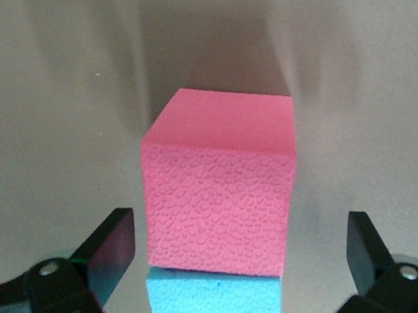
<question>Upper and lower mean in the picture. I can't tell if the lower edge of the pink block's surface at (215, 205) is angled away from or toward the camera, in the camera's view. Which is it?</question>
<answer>away from the camera</answer>
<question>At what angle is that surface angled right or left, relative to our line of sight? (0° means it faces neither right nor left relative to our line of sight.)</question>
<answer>left by 14°</answer>
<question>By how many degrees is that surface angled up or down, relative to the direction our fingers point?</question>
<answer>down by 14°</answer>
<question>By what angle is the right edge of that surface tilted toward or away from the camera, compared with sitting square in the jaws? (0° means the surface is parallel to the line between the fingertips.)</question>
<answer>toward the camera by 5°</answer>
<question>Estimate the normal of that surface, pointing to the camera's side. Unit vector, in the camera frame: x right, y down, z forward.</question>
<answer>x=-0.22, y=0.48, z=-0.85</answer>
